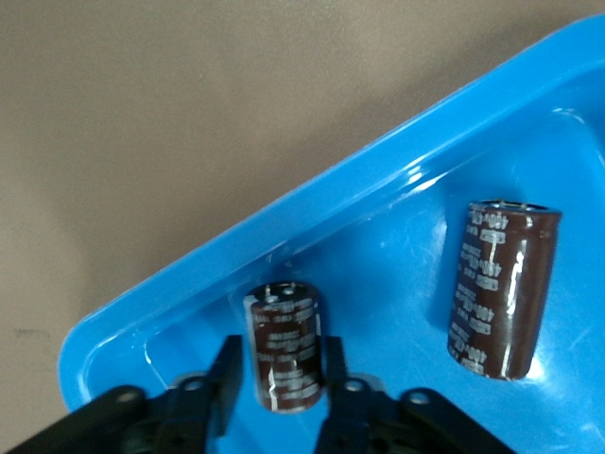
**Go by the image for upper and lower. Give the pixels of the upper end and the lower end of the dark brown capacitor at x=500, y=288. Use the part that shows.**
x=516, y=202 and x=483, y=375

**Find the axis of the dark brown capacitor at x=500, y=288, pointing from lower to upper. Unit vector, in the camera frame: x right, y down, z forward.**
[0.05, -0.97, -0.22]

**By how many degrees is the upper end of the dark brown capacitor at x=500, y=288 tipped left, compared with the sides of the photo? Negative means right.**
-11

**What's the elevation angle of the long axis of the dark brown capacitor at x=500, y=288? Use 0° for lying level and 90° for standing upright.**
2°.

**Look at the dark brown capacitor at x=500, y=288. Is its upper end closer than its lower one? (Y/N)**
Y

